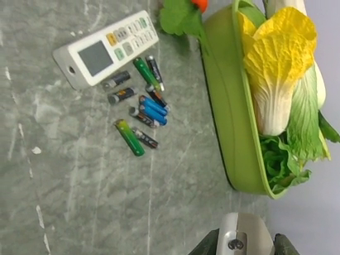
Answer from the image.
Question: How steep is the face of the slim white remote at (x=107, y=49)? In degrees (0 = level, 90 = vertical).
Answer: 1°.

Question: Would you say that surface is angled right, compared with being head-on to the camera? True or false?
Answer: True.

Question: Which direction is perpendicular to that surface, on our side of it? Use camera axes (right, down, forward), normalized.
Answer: [0.82, -0.19, -0.53]

